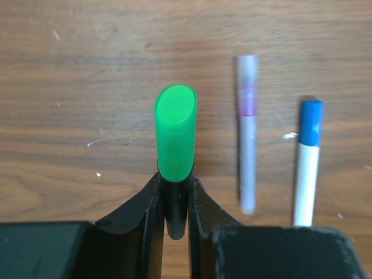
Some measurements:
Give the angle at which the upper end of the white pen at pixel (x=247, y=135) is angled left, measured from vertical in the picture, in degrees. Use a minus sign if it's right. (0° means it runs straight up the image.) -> 0
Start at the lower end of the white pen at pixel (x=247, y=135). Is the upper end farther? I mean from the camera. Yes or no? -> no
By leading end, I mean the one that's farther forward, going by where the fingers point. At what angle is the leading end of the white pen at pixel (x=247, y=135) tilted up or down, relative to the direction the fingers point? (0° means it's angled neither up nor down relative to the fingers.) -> 62° up
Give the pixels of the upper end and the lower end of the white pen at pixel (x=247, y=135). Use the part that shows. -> (x=247, y=55) and (x=247, y=213)
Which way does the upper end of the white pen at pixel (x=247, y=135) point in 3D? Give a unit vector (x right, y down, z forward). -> (-0.10, -0.93, -0.34)
